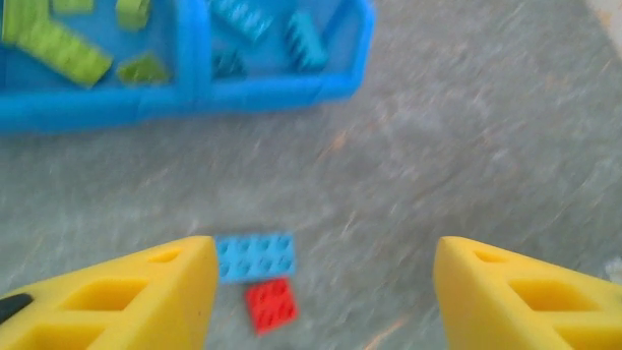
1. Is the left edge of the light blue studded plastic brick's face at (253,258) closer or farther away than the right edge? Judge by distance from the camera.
closer
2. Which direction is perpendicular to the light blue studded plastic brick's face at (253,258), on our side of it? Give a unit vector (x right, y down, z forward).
[0.32, -0.28, -0.91]
